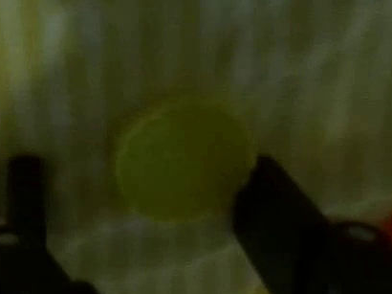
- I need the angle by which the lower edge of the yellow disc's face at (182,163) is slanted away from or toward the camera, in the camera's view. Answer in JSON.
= {"direction": "away", "degrees": 27}
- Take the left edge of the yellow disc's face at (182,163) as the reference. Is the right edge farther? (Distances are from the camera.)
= yep
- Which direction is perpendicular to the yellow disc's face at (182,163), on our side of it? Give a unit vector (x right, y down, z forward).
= [0.27, 0.41, -0.87]
